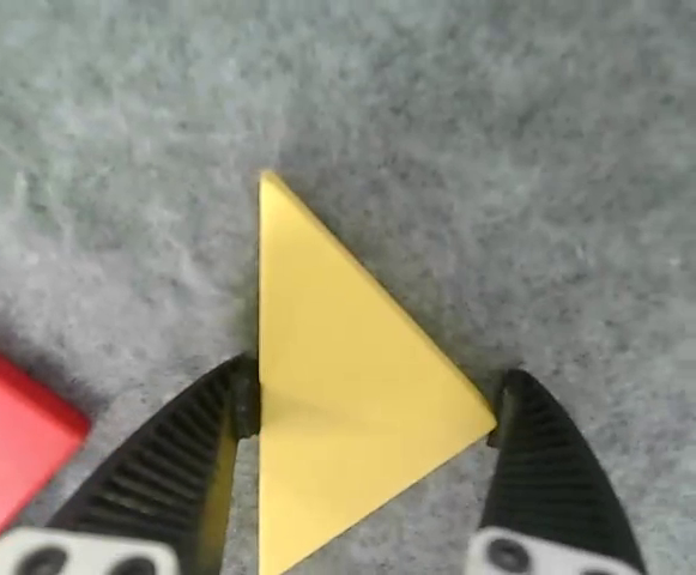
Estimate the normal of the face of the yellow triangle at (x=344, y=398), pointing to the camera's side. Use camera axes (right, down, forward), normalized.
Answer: x=0.01, y=0.39, z=-0.92
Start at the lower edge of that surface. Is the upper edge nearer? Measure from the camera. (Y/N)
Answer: Y
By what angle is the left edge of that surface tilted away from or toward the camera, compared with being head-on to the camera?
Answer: 0 degrees
